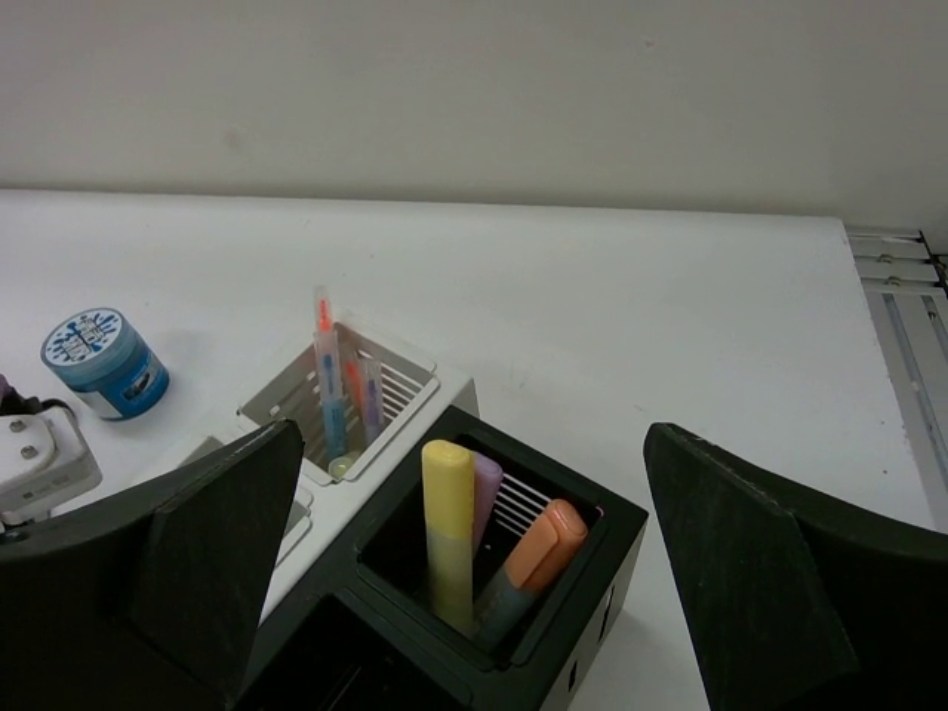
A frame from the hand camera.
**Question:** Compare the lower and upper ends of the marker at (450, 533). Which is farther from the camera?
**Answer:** lower

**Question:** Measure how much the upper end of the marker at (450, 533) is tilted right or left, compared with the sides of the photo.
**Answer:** 2° left

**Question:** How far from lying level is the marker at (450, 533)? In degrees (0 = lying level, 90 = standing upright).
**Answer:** 62°

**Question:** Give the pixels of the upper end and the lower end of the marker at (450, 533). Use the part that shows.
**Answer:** (447, 439) and (453, 635)

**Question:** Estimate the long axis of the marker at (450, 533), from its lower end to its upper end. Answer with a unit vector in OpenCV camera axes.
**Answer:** (-0.01, -0.92, -0.39)

